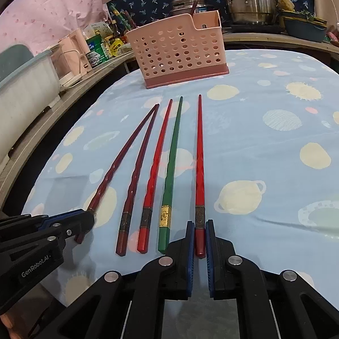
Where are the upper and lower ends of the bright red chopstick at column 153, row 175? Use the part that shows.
column 171, row 99 and column 141, row 253
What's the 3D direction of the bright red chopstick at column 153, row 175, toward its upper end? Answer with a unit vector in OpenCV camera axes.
(0.10, -0.75, 0.65)
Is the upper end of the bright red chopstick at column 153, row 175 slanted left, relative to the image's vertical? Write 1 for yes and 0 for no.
0
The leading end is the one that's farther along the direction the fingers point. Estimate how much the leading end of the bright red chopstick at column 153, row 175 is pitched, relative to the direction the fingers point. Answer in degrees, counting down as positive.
-39
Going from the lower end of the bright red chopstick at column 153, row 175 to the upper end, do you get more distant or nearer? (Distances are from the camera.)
more distant
